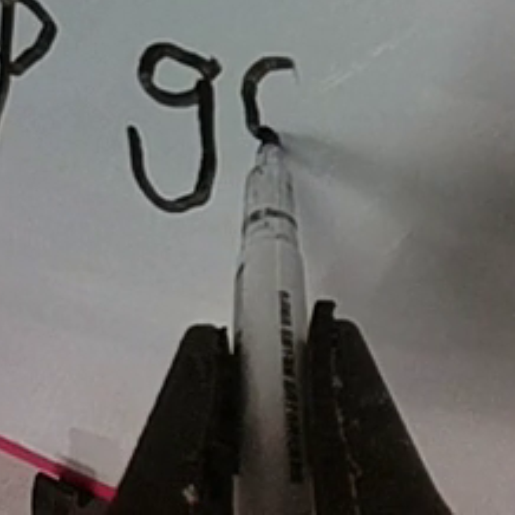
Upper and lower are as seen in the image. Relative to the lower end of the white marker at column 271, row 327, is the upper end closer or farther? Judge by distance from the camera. farther
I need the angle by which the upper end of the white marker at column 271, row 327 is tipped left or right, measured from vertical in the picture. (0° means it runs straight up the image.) 0 degrees
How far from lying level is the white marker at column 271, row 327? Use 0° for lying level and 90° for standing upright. 33 degrees
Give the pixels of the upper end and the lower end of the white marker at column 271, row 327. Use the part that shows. column 272, row 140 and column 270, row 514
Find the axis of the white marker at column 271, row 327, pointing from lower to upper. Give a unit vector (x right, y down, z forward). (0.02, -0.57, 0.82)
